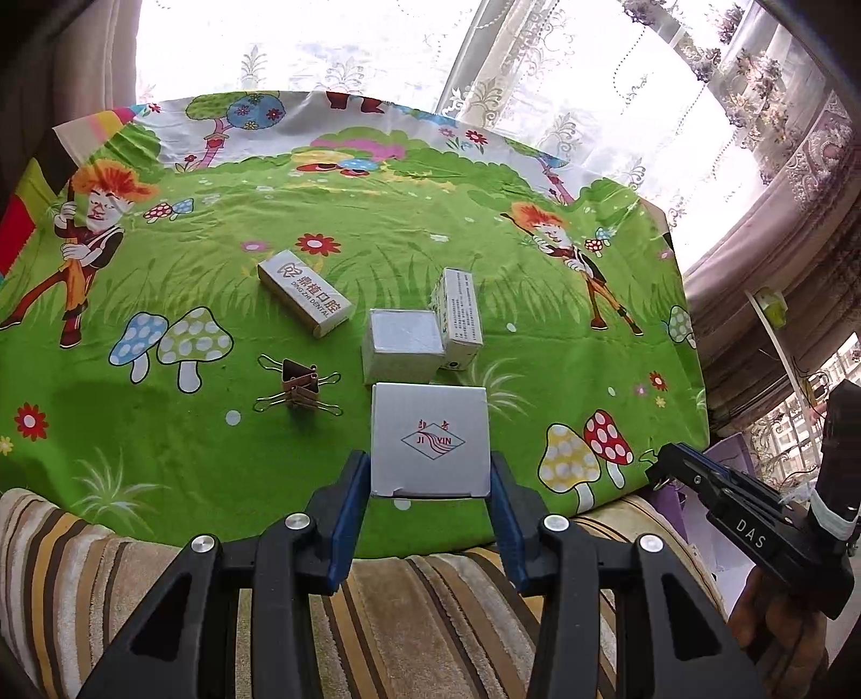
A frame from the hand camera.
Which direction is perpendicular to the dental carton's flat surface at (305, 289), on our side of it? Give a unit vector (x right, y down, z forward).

(0.30, -0.56, -0.77)

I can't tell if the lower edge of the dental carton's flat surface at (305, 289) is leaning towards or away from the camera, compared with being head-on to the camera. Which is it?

Towards

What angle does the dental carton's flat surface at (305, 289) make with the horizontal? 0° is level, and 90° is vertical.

1°

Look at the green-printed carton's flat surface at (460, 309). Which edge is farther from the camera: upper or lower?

Upper

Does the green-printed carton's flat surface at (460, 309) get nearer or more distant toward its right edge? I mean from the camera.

More distant

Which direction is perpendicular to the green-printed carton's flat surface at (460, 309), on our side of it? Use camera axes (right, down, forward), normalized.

(0.25, -0.57, -0.79)

